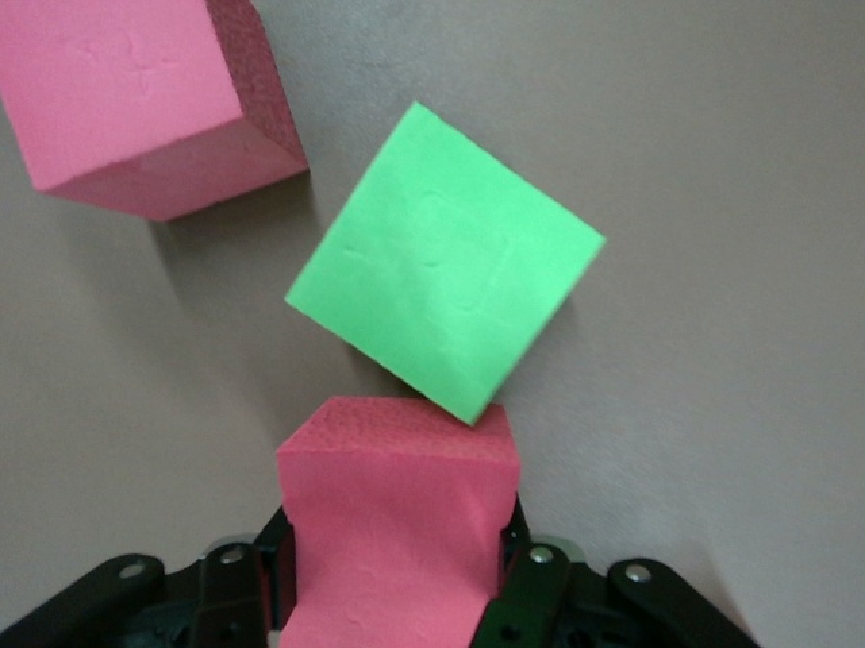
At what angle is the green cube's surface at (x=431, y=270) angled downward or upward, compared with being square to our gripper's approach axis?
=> 1° down
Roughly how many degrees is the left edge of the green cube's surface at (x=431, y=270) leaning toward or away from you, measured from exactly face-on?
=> 2° away
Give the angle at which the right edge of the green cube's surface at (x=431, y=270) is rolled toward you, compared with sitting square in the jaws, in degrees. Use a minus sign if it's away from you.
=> 2
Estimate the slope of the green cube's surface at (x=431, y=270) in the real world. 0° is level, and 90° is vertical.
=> 1°
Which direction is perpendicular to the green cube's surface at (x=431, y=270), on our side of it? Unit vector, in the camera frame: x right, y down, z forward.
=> [-0.04, 0.09, -0.99]
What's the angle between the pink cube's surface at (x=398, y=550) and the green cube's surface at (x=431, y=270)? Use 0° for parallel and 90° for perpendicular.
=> 1°
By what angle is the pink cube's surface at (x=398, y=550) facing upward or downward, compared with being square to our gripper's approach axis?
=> 2° down
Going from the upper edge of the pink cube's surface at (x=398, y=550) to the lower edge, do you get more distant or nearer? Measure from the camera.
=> more distant
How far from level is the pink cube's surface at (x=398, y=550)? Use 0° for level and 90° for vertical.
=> 1°
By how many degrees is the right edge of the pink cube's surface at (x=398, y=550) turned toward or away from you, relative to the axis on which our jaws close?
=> 1° toward
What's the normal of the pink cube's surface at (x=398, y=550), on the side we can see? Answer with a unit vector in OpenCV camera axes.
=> [-0.03, 0.11, -0.99]
